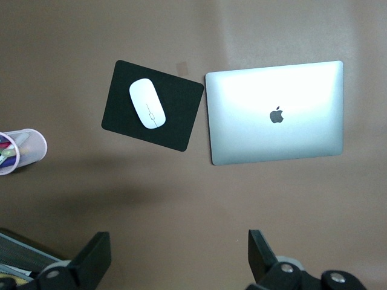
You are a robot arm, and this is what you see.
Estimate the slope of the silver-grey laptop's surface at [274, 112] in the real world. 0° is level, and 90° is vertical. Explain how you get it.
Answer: Normal (right, down, forward): [-0.03, 0.15, -0.99]
Up: [-0.03, 0.15, -0.99]
Result: 0°.
